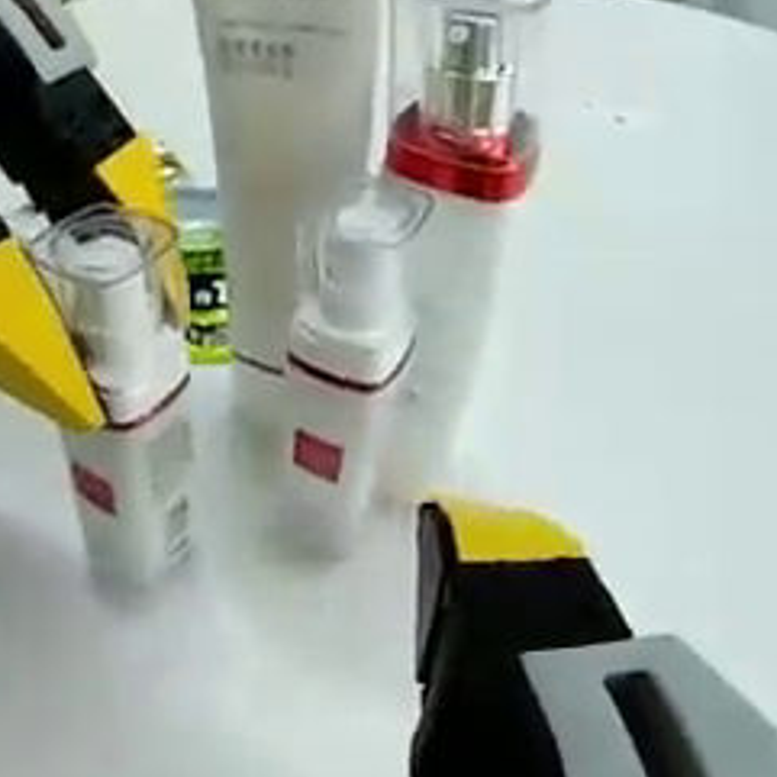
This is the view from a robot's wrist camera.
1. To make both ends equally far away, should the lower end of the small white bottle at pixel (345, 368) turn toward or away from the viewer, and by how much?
turn it 40° toward the viewer
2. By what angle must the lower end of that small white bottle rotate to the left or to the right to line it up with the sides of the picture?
turn it 7° right
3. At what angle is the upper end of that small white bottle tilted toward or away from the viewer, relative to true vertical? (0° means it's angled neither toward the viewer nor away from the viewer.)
6° away
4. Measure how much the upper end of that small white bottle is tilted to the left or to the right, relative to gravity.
0°
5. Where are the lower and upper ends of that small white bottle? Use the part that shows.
(314, 554) and (361, 180)
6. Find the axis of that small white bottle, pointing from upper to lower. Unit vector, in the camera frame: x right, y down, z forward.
(-0.13, 0.77, 0.62)
